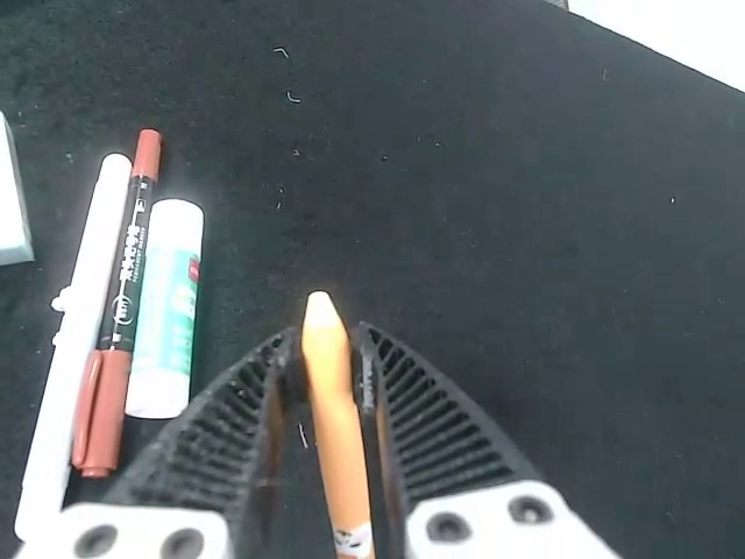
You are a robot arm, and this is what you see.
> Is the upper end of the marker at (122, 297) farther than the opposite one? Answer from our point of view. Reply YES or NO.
YES
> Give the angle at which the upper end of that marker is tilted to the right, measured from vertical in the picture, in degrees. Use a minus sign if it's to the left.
10
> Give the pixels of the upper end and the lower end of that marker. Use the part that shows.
(152, 130) and (89, 476)
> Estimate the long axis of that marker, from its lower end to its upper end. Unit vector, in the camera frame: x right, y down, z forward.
x=-0.05, y=-0.89, z=0.45
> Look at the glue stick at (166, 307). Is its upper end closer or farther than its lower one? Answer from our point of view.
Farther
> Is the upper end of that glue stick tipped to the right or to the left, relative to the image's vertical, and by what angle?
Right by 4 degrees
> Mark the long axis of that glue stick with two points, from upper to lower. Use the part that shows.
(175, 199) and (158, 418)
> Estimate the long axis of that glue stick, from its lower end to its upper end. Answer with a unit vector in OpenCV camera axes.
x=-0.10, y=-0.90, z=0.42
